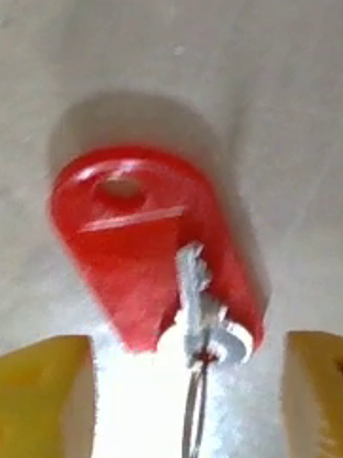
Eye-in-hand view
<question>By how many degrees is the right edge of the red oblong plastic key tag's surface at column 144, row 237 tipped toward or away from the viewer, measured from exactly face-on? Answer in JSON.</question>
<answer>{"direction": "toward", "degrees": 6}</answer>
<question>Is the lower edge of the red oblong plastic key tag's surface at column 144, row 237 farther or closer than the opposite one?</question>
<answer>Farther</answer>
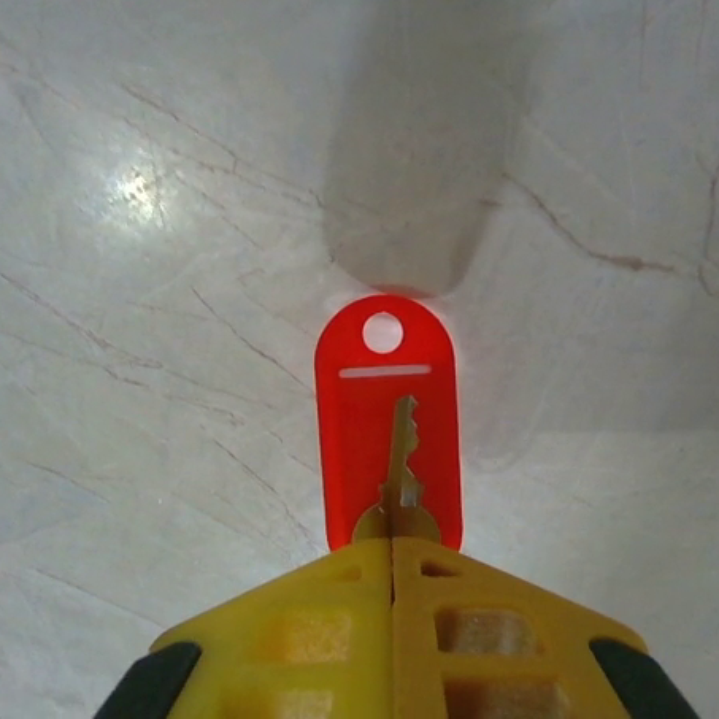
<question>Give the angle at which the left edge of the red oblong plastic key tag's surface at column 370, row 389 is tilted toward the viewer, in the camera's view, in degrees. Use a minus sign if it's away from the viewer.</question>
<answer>-4</answer>
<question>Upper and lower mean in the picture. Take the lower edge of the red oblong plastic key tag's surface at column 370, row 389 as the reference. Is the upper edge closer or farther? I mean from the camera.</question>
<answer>Closer</answer>
